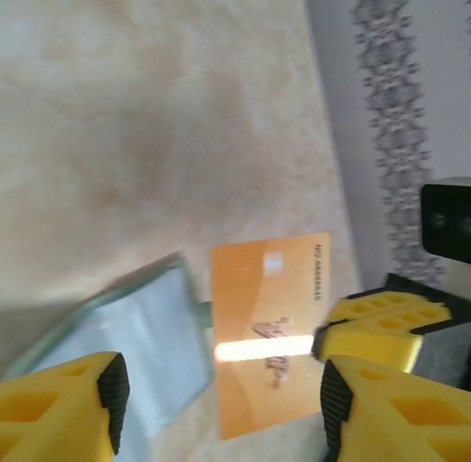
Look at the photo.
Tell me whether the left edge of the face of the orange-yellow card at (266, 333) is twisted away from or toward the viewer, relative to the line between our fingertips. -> Toward the viewer
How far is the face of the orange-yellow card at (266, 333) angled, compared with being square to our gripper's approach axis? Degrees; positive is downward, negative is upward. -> -17
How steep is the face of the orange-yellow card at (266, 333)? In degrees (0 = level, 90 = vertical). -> 35°
